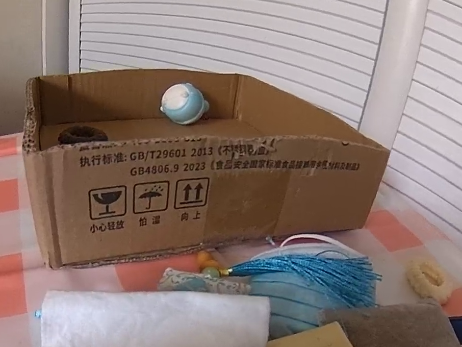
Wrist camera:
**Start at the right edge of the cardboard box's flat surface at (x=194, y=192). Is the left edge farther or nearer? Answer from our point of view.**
nearer

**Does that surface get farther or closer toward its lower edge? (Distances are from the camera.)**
farther

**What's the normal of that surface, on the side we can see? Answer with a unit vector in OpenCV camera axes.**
x=0.44, y=0.44, z=-0.78

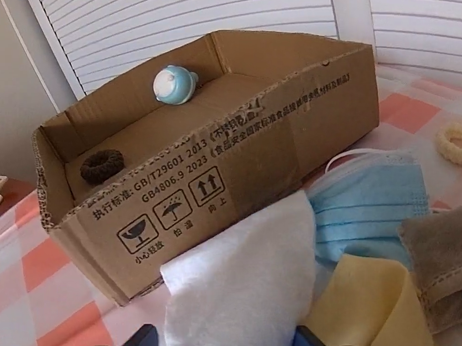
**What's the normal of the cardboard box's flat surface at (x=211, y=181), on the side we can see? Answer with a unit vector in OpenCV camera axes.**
x=0.54, y=0.36, z=-0.76

